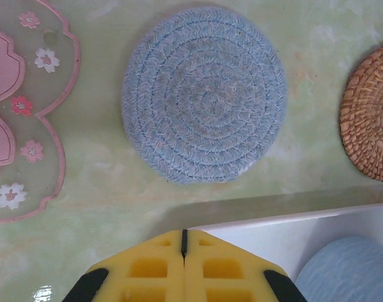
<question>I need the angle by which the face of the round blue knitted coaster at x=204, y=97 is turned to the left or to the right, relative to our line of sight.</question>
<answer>20° to the right</answer>
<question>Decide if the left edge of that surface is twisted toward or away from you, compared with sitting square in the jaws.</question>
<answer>toward me</answer>
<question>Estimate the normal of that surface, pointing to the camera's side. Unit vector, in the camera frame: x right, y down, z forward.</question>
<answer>[0.29, 0.11, -0.95]</answer>
